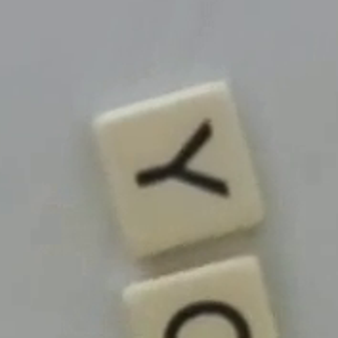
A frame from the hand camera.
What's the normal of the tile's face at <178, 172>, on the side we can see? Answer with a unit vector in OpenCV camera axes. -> [-0.05, 0.01, -1.00]
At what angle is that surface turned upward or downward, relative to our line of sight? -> down by 1 degree
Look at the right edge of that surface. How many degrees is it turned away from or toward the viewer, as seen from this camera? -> toward by 3 degrees
